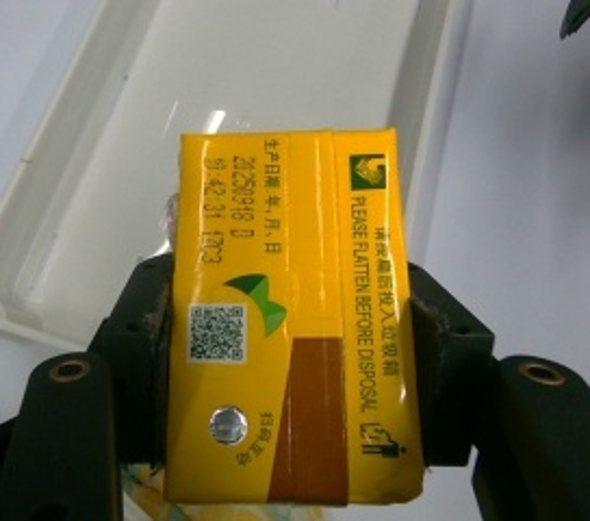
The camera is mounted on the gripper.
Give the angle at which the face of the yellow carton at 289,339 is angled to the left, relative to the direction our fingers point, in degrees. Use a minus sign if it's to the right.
2
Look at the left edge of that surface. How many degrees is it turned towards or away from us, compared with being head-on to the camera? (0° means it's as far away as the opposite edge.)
5 degrees towards
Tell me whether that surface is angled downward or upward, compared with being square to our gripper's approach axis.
up
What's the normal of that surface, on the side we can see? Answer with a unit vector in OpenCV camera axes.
x=0.09, y=-0.25, z=-0.96
